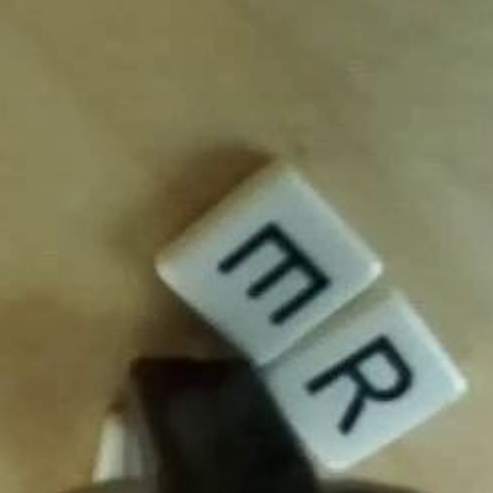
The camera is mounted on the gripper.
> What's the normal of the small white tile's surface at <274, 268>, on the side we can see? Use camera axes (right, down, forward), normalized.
[0.22, 0.43, -0.87]
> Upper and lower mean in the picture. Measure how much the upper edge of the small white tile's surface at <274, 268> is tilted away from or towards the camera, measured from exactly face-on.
Towards by 27°.
